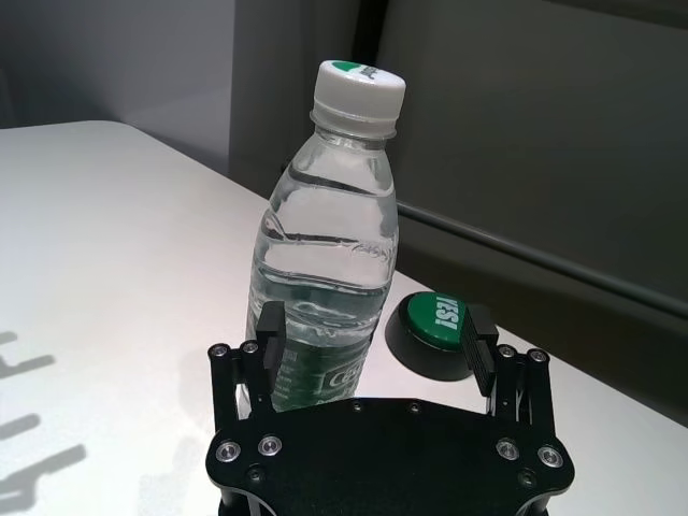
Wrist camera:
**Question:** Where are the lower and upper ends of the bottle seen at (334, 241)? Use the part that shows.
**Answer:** (312, 414) and (356, 63)

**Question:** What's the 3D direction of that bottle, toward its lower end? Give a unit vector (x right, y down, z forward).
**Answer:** (-0.12, 0.92, 0.37)

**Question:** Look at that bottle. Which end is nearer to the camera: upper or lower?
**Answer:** The upper end.

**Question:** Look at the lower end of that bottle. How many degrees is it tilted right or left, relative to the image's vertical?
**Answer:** 7 degrees left.

